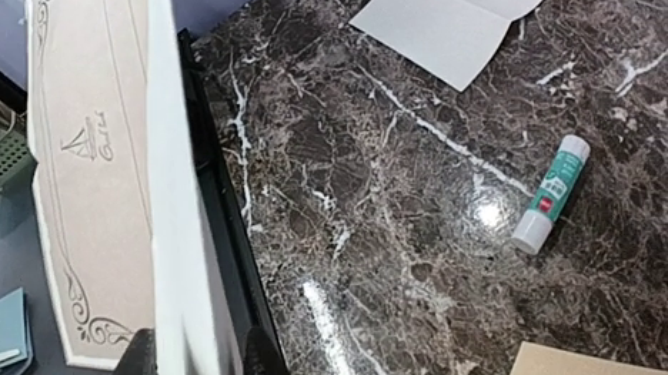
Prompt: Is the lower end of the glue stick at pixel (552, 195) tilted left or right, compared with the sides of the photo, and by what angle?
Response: Left by 29 degrees

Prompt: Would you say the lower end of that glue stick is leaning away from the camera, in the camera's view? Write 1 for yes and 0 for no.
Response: 0

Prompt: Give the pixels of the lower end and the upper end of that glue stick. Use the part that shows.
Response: (521, 249) and (581, 139)

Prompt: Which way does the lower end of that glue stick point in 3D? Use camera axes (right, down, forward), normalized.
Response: [-0.61, 0.78, -0.14]

